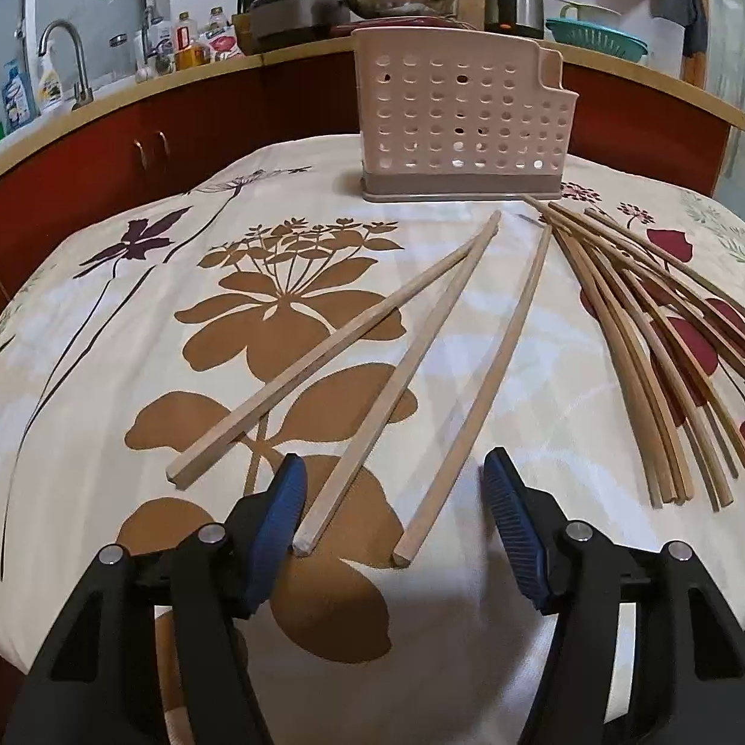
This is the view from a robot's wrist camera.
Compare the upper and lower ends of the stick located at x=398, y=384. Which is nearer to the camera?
lower

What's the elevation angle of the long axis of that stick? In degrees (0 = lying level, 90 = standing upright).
1 degree

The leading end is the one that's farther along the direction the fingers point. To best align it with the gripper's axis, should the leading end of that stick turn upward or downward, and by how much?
turn it down by 34 degrees

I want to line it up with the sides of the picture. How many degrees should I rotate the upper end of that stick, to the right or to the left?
turn it left by 31 degrees

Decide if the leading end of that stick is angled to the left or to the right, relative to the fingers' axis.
right

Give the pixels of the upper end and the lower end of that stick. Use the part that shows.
x=500, y=212 and x=294, y=553

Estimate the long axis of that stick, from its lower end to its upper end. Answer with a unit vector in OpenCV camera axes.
[0.46, -0.68, 0.57]

